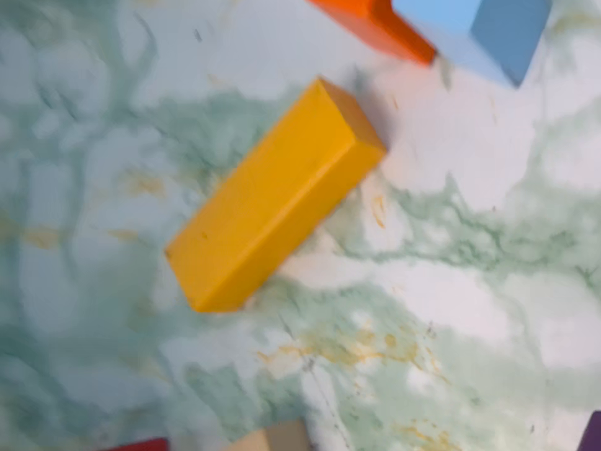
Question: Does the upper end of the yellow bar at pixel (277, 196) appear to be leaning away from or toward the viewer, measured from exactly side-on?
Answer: Toward

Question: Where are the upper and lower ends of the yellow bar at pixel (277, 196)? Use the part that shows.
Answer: (363, 106) and (176, 301)

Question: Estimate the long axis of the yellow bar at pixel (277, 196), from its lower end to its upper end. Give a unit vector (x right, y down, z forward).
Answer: x=0.56, y=-0.66, z=-0.51

